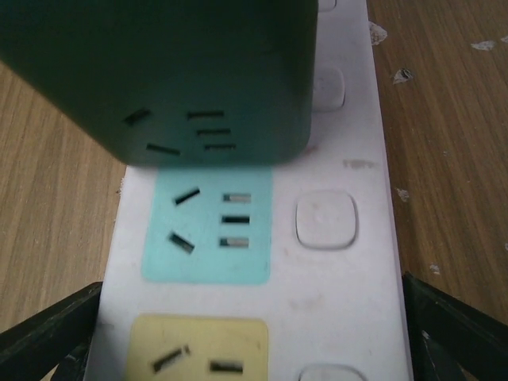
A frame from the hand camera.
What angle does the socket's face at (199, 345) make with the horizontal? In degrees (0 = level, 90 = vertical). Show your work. Normal (right, down, forward): (-0.08, -0.35, -0.93)
Up: (-0.10, -0.37, -0.93)
Result: 1°
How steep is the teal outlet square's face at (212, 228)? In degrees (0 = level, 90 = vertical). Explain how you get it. Normal (right, down, forward): (-0.10, -0.36, -0.93)
Up: (-0.10, -0.37, -0.93)
Result: 0°
